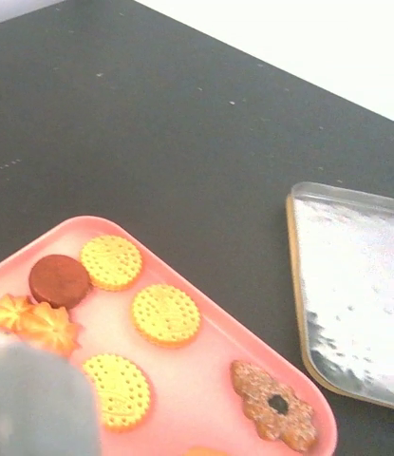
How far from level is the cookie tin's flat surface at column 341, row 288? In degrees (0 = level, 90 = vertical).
1 degree
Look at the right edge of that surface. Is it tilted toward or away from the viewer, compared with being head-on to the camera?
Away
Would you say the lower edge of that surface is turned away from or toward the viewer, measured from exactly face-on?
Toward
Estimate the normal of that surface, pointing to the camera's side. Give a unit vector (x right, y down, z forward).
x=0.31, y=-0.63, z=-0.72
